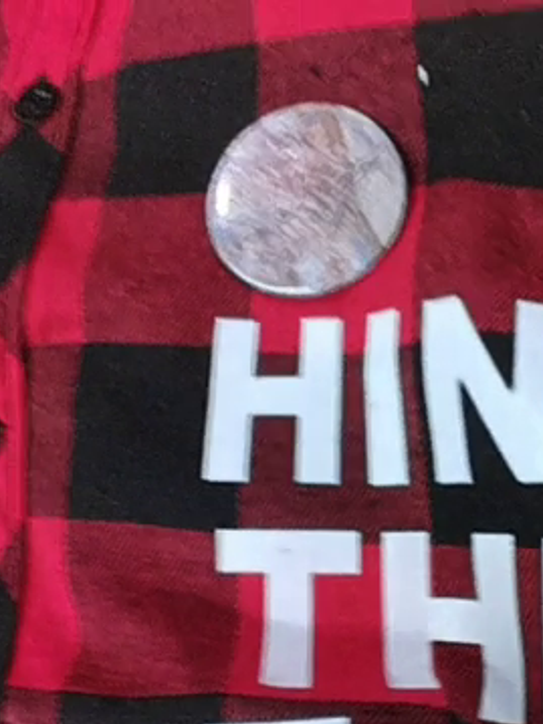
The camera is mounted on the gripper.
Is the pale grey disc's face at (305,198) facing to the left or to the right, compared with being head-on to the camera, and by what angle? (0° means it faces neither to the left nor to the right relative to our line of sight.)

16° left

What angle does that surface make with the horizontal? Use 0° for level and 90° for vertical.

10°

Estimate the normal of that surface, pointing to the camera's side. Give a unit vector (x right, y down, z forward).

x=-0.32, y=-0.05, z=-0.95

